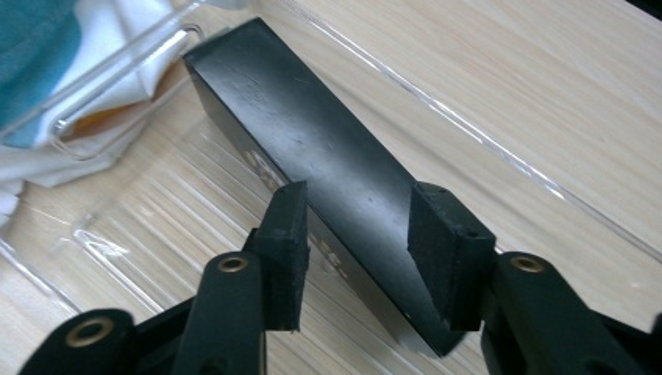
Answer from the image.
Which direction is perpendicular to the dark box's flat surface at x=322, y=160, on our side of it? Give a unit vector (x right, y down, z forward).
(0.11, -0.31, -0.94)
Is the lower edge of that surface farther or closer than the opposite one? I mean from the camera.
Closer.
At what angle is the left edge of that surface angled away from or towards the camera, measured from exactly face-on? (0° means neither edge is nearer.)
Towards the camera by 6 deg.
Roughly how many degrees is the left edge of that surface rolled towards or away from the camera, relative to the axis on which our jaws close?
Towards the camera by 6 deg.
